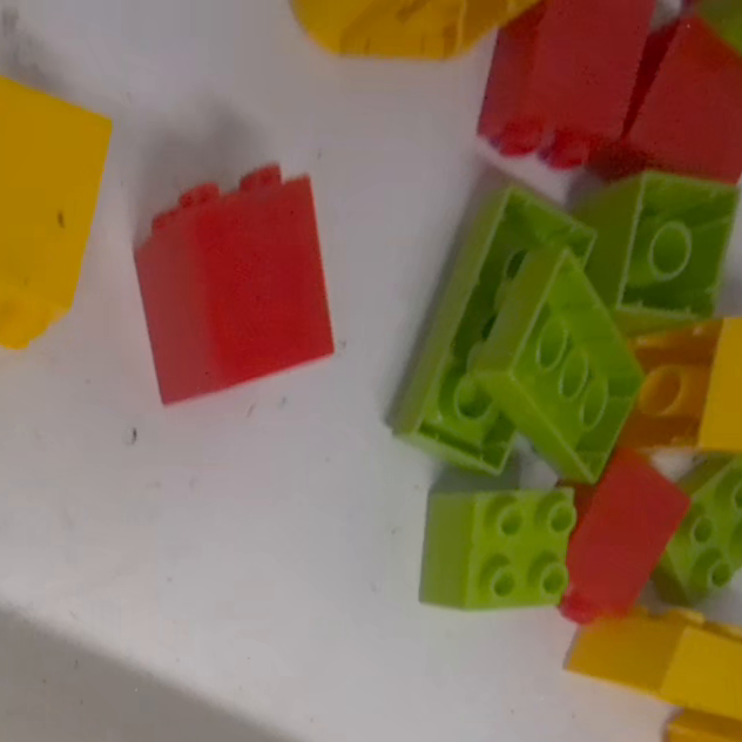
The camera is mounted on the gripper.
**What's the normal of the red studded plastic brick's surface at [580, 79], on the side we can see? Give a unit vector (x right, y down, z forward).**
(0.57, -0.08, -0.82)

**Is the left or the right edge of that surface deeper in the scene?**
The right edge.

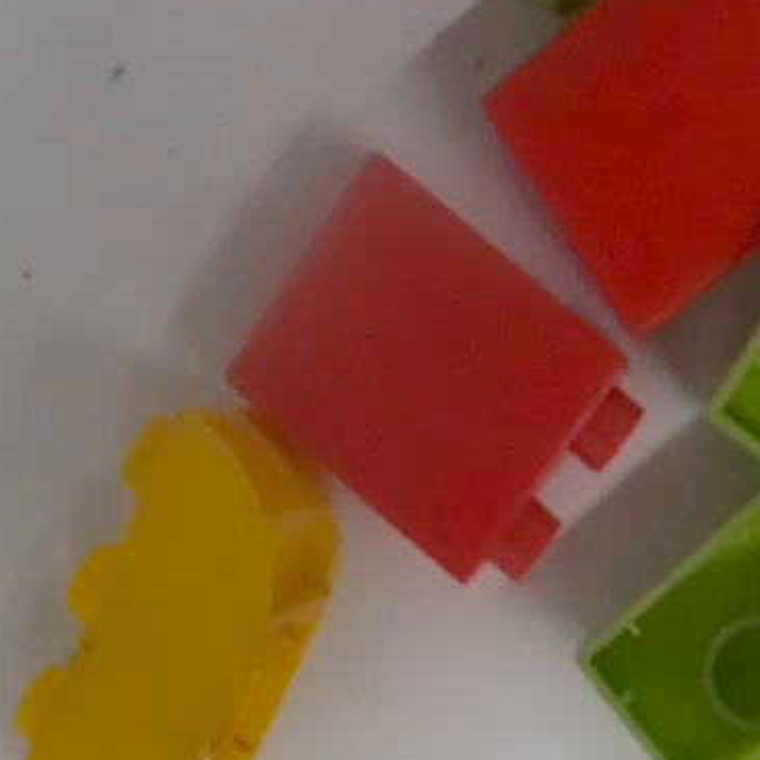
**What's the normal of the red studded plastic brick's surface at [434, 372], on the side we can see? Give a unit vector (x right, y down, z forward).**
(-0.22, -0.02, -0.98)

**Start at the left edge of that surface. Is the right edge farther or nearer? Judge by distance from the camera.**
Nearer.

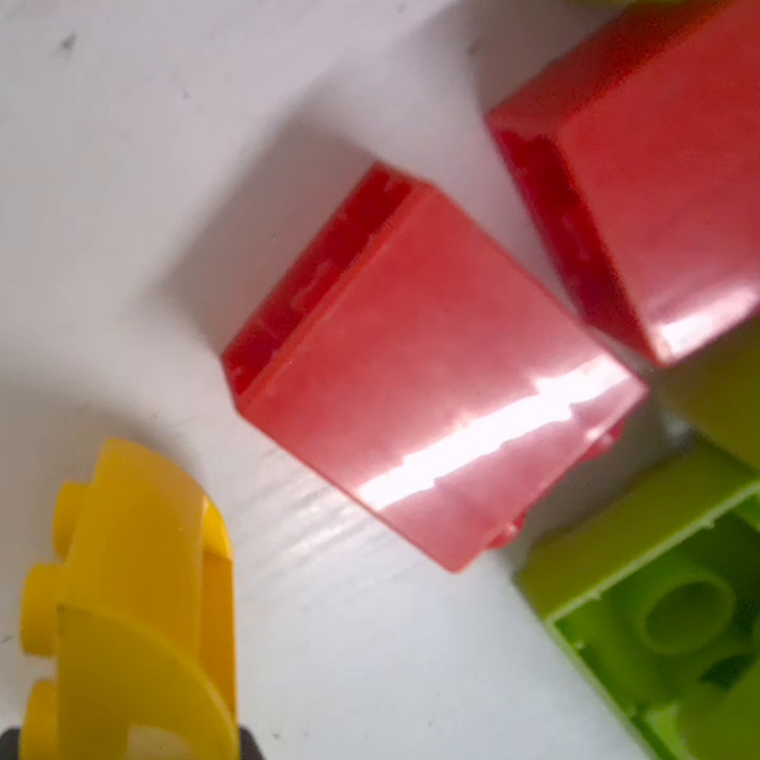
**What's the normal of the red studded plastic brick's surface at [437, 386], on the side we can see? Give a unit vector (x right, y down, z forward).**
(0.31, 0.41, -0.86)

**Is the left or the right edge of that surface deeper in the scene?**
The right edge.

